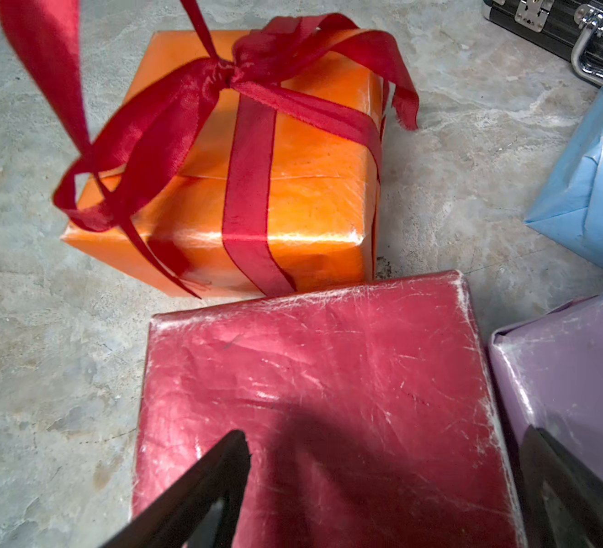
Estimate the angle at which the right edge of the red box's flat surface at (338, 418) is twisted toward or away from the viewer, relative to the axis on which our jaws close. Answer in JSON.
{"direction": "away", "degrees": 1}

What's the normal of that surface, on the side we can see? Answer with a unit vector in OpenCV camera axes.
x=-0.21, y=-0.37, z=-0.90

